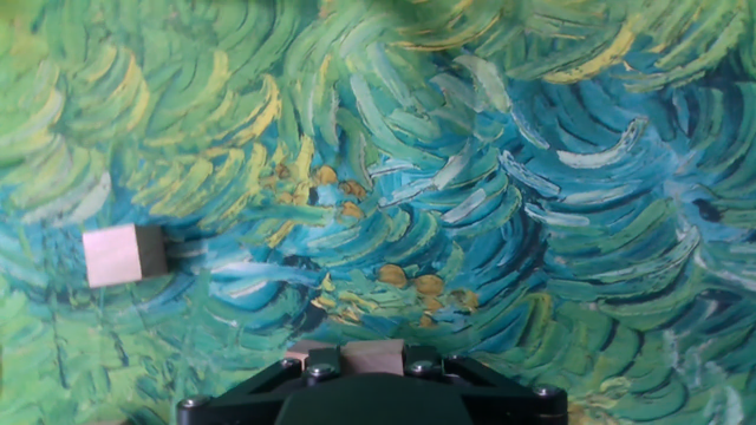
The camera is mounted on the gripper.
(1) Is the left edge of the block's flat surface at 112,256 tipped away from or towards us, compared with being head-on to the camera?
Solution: Away from us.
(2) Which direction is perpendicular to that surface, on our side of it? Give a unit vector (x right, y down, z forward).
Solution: (-0.14, -0.04, -0.99)
